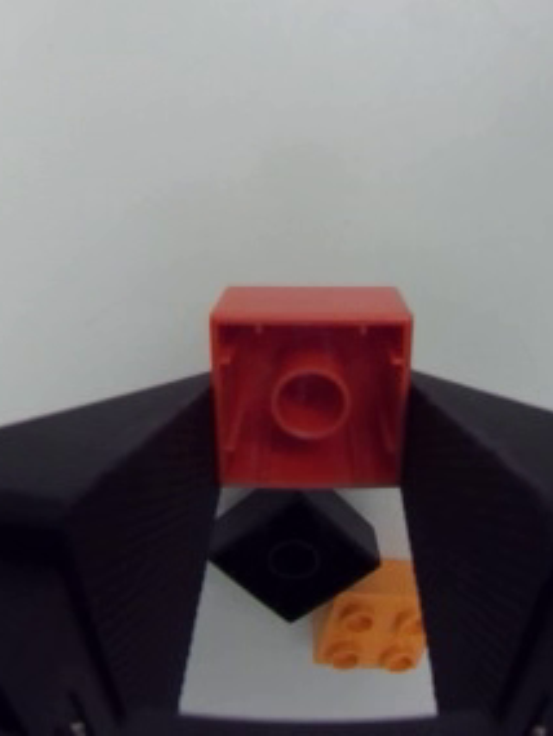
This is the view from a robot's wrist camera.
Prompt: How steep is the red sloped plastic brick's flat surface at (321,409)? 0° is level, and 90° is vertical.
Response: 2°

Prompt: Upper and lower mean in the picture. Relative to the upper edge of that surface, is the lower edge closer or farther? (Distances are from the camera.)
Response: farther

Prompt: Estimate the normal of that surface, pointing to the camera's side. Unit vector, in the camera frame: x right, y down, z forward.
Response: x=-0.07, y=0.30, z=-0.95

